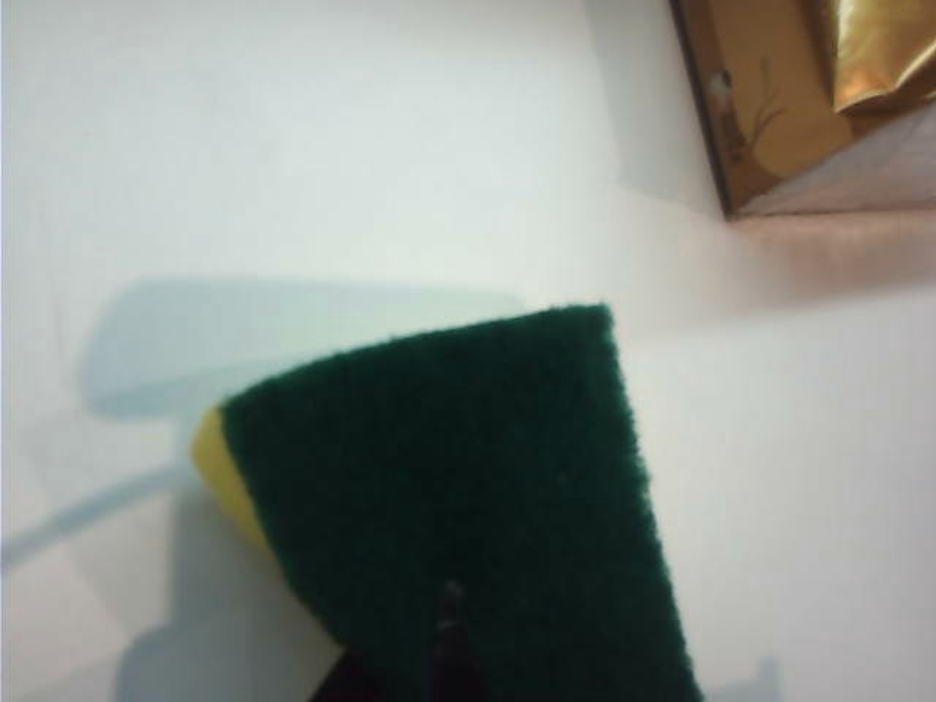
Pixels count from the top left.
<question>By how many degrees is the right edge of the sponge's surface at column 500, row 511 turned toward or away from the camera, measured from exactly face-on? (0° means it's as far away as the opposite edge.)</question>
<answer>Away from the camera by 18 deg.</answer>
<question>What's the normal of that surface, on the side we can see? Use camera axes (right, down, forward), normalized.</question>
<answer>x=0.25, y=-0.11, z=-0.96</answer>
